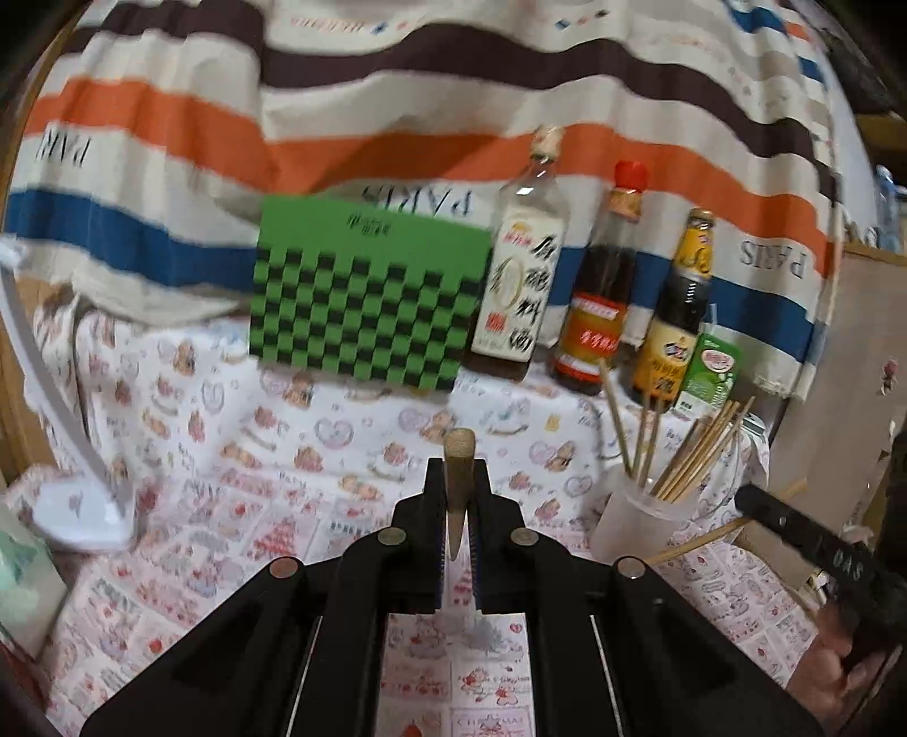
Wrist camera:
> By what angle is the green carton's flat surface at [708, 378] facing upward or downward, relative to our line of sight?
down by 7 degrees
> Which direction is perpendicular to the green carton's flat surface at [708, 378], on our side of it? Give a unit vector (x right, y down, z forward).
(-0.64, 0.10, -0.76)
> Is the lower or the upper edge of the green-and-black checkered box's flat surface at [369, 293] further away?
lower
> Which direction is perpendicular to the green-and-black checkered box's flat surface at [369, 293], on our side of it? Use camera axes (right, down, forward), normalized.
(0.09, 0.37, -0.92)
